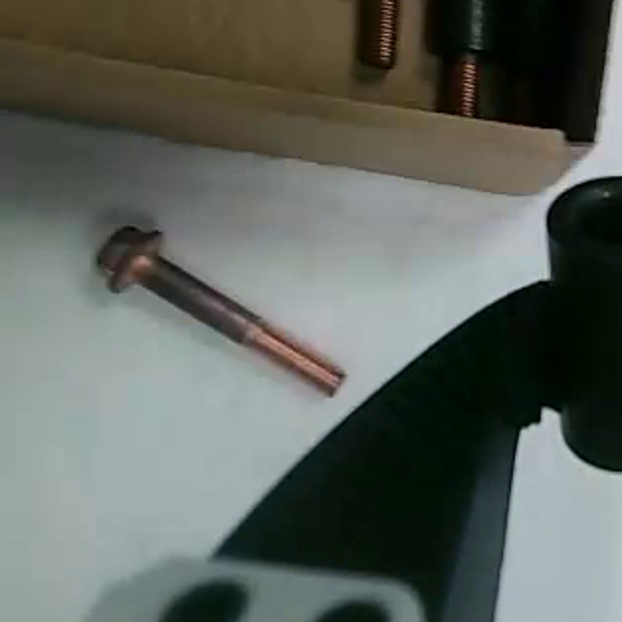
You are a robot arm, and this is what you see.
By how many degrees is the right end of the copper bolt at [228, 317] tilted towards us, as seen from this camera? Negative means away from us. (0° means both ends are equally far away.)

9

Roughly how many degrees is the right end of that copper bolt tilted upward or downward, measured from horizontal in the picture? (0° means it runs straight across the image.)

31° down.

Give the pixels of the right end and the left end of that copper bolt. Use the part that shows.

[340, 384] and [105, 244]

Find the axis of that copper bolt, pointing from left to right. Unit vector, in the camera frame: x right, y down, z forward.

[0.83, 0.55, -0.09]

